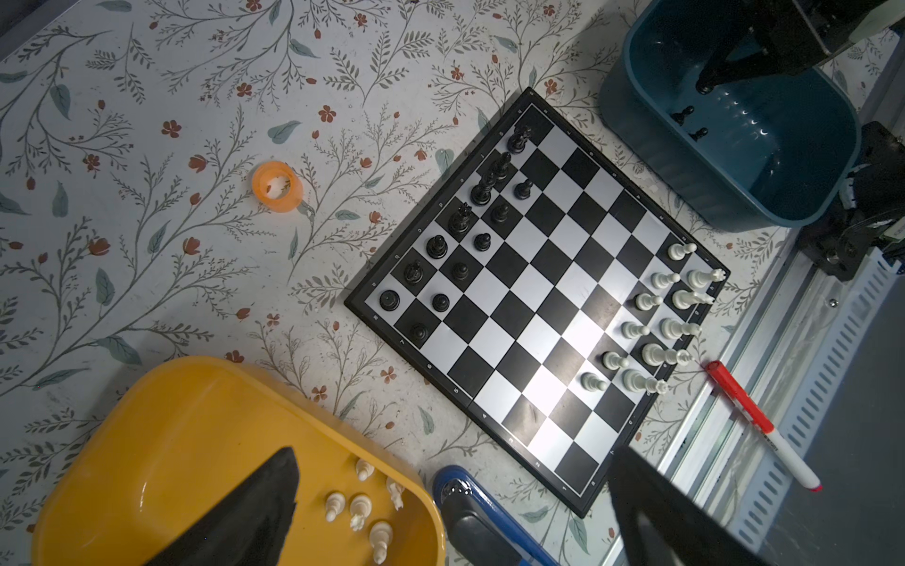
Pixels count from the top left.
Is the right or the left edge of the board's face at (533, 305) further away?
The right edge
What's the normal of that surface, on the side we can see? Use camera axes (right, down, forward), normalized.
x=0.12, y=-0.13, z=-0.98
